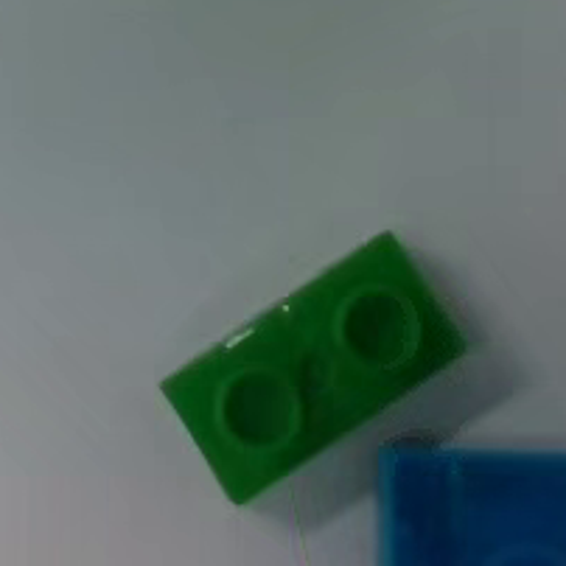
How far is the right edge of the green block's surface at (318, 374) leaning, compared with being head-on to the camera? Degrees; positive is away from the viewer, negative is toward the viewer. 4
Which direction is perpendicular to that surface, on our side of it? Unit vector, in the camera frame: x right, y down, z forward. (0.06, -0.06, -1.00)
